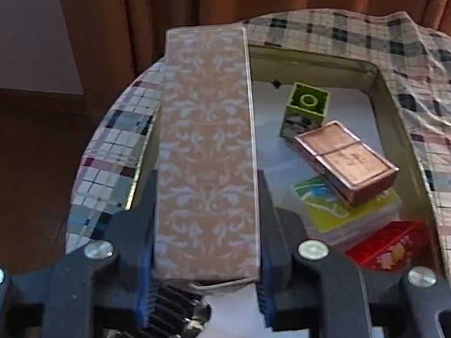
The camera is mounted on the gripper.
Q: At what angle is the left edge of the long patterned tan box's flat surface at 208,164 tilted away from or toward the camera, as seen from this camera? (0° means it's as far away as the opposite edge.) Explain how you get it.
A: Normal (right, down, forward): (-0.05, -0.33, -0.94)
Result: Away from the camera by 6°
